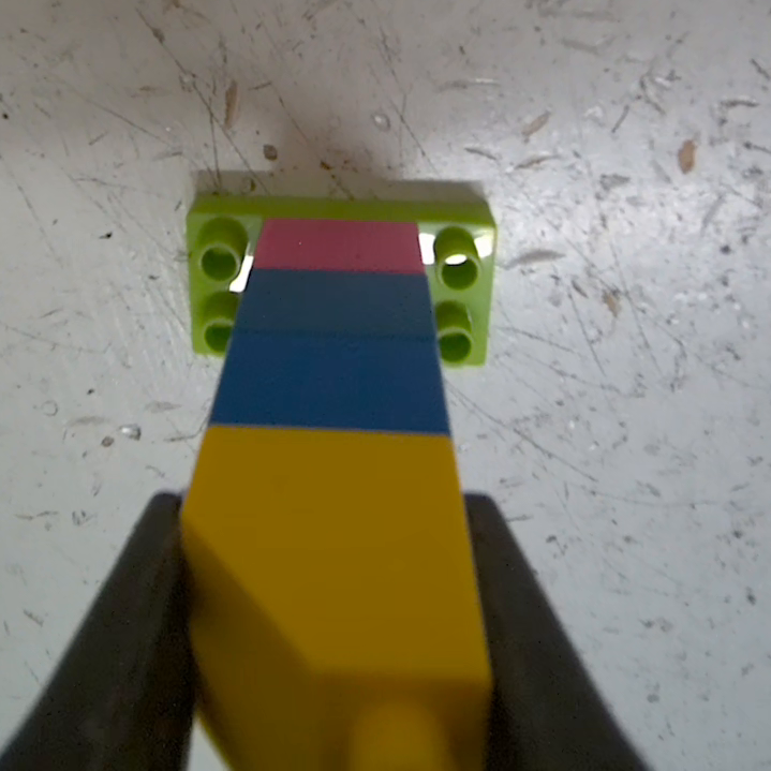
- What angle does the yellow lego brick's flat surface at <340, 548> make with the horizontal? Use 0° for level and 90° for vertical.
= 82°
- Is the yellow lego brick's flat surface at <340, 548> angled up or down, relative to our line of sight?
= Up
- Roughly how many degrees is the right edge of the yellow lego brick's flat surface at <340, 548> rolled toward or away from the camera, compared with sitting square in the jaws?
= 0°
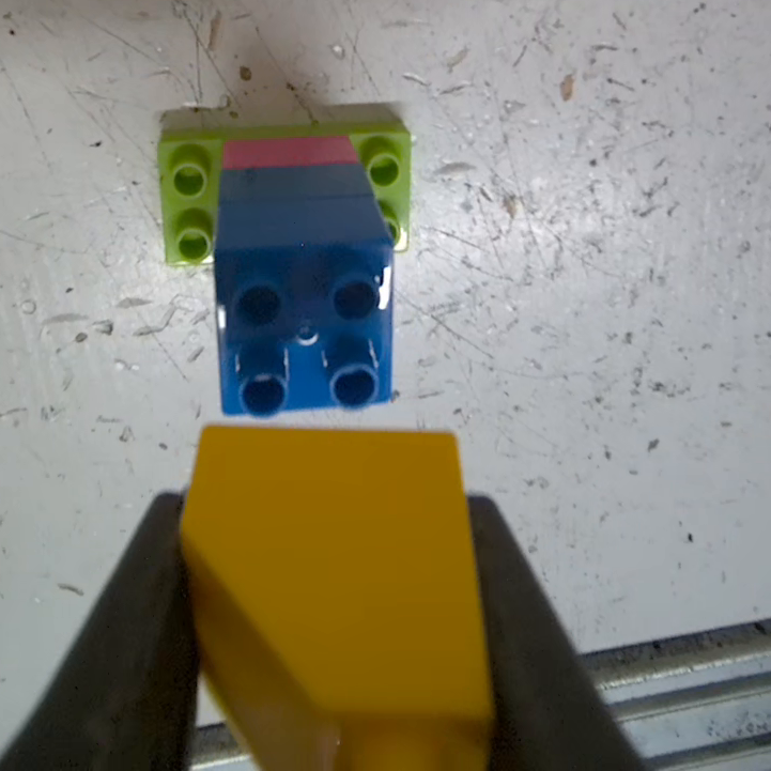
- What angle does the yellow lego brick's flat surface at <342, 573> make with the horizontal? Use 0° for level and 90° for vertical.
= 71°
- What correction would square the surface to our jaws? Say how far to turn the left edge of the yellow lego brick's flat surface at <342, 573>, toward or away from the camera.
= Turn it toward the camera by 1°
